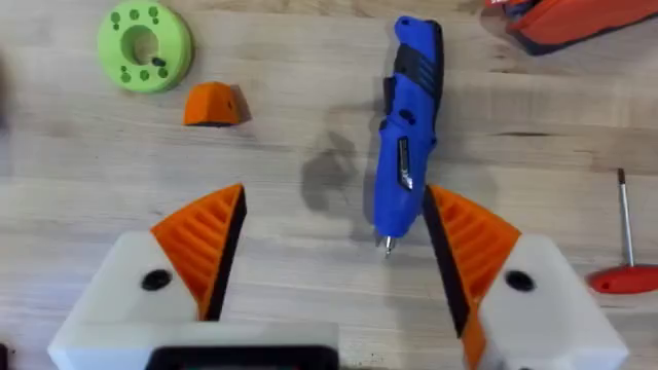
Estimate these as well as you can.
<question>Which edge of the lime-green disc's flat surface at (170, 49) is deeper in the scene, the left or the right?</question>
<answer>The left edge</answer>
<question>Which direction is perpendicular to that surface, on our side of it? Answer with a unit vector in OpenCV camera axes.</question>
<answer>(-0.08, 0.14, -0.99)</answer>
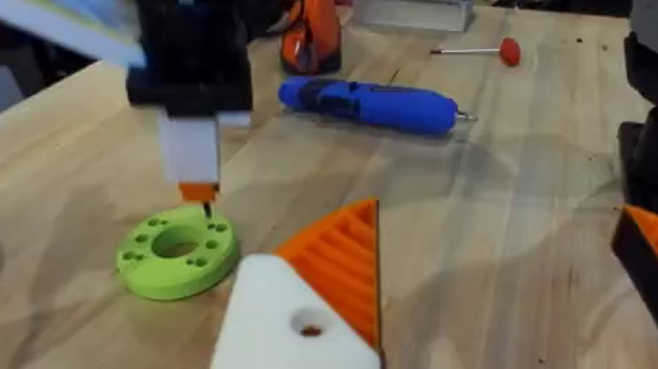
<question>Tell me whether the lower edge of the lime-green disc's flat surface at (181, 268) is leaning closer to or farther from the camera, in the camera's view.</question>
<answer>Closer to the camera</answer>
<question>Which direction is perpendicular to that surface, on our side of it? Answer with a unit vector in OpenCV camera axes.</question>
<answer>(-0.07, -0.80, -0.60)</answer>
